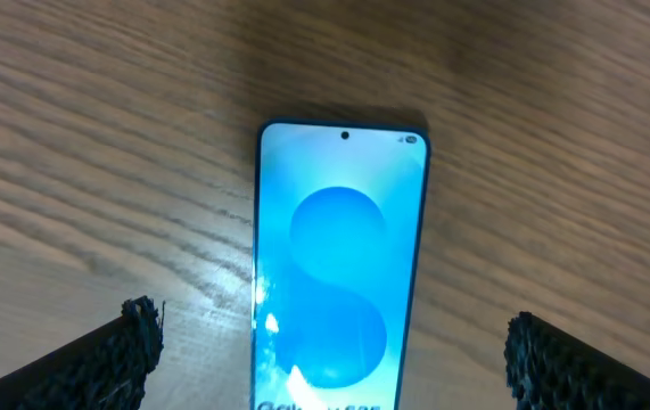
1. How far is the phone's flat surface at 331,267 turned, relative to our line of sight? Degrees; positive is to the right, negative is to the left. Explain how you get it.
Normal (right, down, forward): (0.00, 0.21, -0.98)
Result: 1
